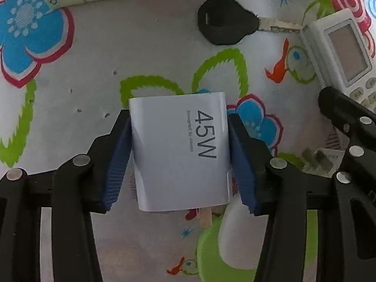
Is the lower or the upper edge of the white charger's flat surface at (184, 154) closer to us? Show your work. Normal (right, down, forward): [0.03, 0.18, -0.98]
Result: The upper edge
